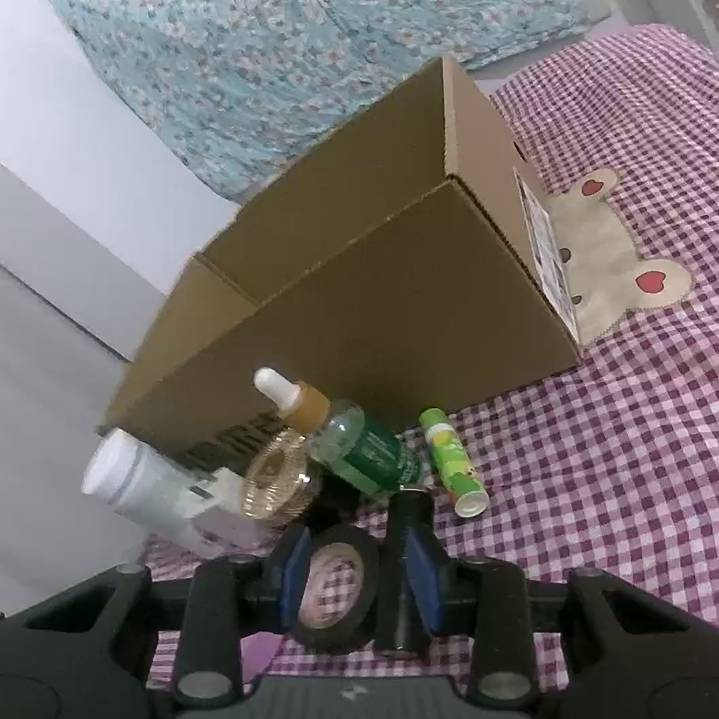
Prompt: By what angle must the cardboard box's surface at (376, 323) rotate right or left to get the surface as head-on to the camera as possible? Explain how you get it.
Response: Normal (right, down, forward): (-0.08, 0.74, -0.67)
Result: turn it right by 4°

